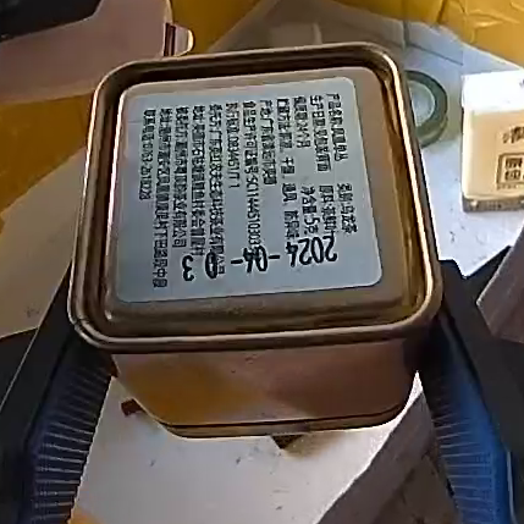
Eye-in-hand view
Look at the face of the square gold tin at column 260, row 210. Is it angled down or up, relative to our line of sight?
Up.

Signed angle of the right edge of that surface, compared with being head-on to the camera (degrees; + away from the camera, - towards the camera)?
-7

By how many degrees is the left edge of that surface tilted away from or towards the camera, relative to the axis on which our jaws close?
Away from the camera by 6 degrees.

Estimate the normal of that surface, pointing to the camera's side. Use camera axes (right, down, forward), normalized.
x=-0.11, y=-0.39, z=-0.92

